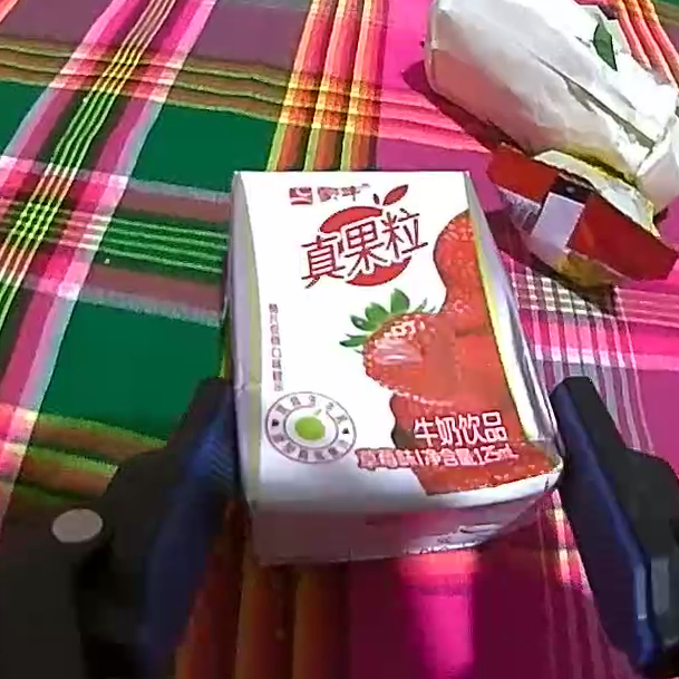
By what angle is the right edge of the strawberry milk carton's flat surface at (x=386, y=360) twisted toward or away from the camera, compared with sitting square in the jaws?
Away by 6°.
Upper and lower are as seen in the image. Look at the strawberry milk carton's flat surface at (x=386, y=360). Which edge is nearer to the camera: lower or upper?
Lower.
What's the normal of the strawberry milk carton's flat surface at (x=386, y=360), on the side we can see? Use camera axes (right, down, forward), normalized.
x=0.06, y=-0.50, z=-0.87
